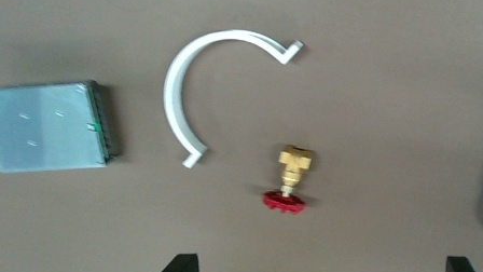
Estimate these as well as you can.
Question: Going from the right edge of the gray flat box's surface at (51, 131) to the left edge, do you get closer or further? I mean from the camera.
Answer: further

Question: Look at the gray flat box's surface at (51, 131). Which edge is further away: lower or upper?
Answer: lower

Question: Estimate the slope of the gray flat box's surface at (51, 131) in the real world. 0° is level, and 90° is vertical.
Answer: 0 degrees

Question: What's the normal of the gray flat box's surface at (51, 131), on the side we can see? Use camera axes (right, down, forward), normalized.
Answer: x=-0.26, y=0.30, z=-0.92

